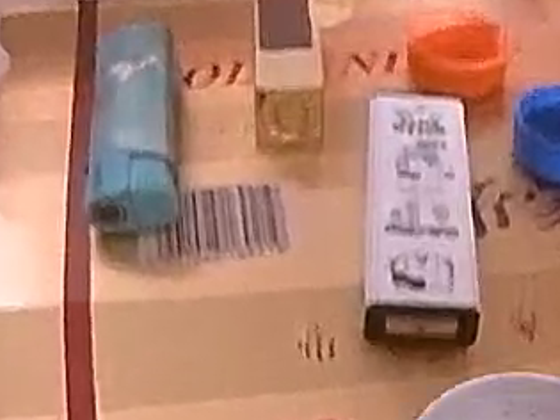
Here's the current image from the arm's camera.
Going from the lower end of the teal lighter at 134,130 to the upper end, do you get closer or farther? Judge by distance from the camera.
Farther.
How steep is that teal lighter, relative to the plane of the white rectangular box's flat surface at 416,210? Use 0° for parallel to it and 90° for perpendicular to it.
1 deg.
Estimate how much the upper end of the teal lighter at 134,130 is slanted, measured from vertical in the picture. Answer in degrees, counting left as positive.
-1
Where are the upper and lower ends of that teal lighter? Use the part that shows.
137,20 and 133,241
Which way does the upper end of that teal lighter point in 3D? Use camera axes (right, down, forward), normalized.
[-0.10, -0.64, 0.76]
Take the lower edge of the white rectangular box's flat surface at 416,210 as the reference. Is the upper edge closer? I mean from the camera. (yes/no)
No.
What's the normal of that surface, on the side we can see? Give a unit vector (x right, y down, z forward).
[0.01, -0.75, -0.66]
